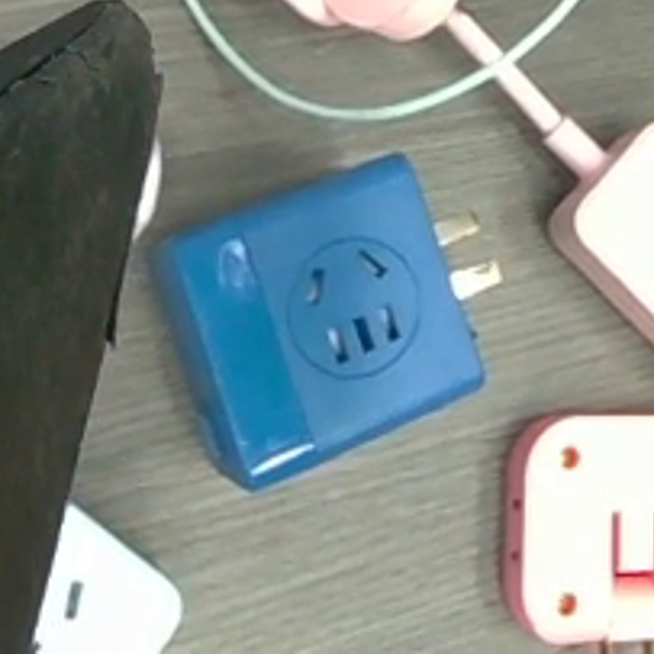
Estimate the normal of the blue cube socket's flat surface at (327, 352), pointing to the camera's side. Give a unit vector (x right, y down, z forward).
[0.20, 0.00, -0.98]
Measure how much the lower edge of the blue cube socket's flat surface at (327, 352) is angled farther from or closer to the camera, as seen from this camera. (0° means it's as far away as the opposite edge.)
Farther by 1 degree.
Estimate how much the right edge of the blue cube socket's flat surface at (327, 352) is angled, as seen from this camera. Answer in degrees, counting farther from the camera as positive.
12
